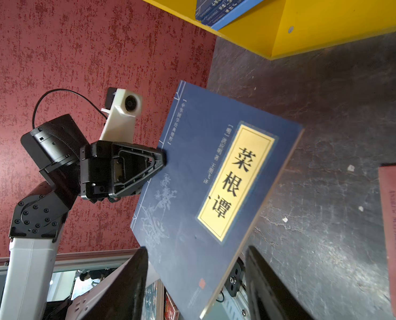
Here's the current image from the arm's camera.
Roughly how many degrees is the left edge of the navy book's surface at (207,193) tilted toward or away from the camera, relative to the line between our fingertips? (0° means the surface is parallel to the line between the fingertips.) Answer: 40° away.
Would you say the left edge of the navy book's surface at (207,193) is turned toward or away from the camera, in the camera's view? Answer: Away.
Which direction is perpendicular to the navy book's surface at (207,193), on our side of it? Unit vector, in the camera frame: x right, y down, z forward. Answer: x=-0.62, y=-0.10, z=-0.78
